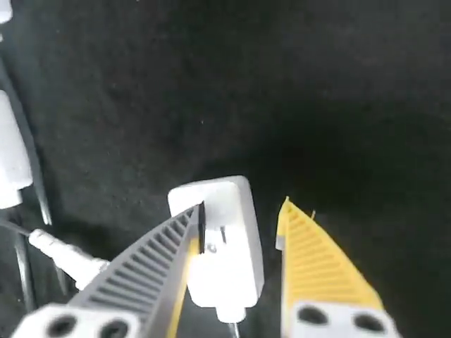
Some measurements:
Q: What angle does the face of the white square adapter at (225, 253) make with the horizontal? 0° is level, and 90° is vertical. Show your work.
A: Normal (right, down, forward): x=-0.27, y=0.19, z=-0.94
Up: x=-0.23, y=0.19, z=-0.95
Result: 2°.
